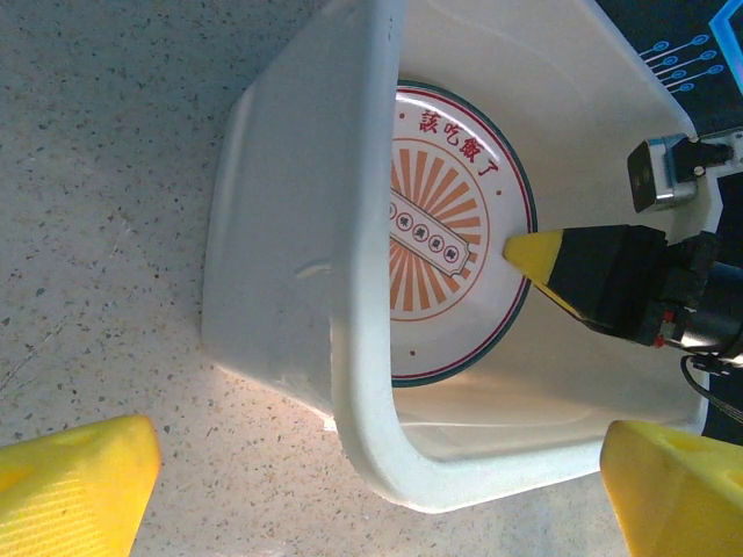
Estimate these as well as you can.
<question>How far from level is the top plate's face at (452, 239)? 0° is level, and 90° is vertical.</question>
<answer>26 deg</answer>
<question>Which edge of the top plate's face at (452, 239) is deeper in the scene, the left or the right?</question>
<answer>the right edge</answer>
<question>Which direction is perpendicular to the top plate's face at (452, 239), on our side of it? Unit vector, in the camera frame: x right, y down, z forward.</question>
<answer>[0.27, 0.13, -0.95]</answer>
